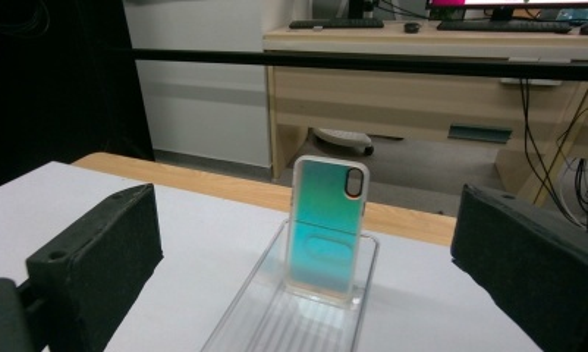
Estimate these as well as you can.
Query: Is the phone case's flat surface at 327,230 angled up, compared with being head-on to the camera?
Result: no
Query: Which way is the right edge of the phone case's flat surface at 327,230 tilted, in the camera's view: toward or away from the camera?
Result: toward the camera
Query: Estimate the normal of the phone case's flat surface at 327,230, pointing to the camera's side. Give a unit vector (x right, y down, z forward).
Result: [-0.29, 0.16, -0.94]
